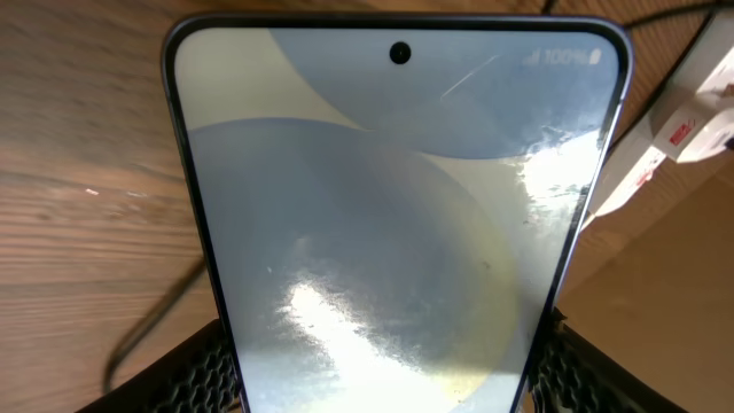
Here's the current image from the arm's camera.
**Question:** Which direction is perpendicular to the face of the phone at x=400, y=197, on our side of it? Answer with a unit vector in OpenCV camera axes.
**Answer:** x=0.02, y=0.44, z=-0.90

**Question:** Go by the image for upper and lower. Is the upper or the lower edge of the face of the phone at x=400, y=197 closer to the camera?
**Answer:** The upper edge.

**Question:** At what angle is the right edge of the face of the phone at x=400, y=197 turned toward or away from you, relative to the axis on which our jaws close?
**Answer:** Away from me by 2°.

